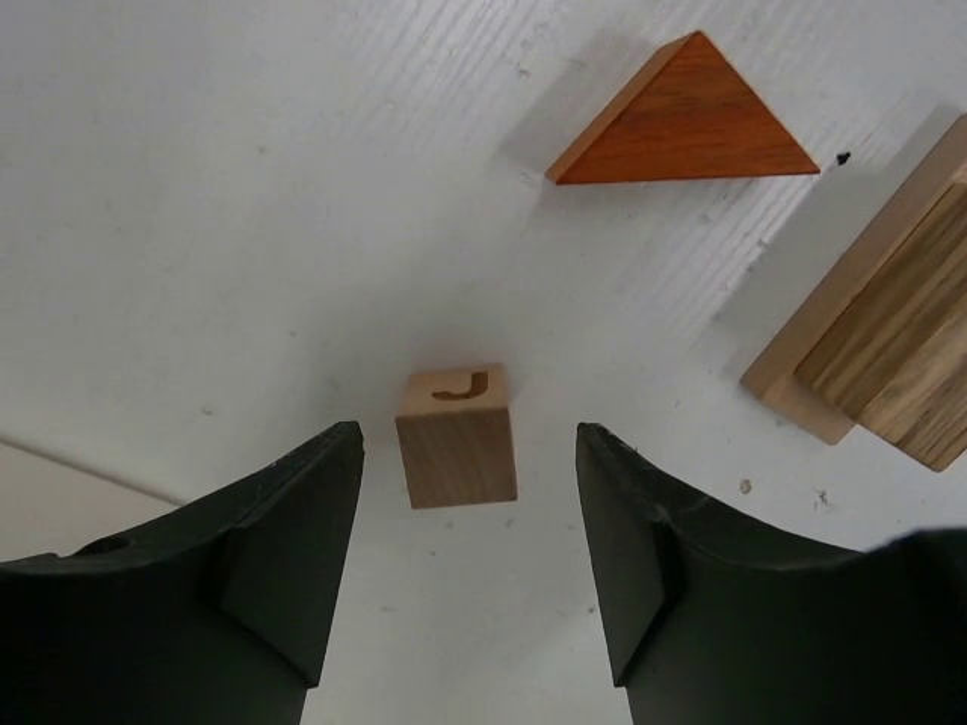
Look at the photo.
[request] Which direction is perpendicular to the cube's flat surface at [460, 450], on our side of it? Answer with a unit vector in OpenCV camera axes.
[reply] x=-0.03, y=0.38, z=-0.92
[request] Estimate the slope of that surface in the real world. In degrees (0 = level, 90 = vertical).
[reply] 1 degree
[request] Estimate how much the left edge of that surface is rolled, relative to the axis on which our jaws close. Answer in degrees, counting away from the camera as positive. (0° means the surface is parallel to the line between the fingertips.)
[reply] 1
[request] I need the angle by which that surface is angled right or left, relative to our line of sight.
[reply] 4 degrees left
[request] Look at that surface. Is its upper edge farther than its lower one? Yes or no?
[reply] no
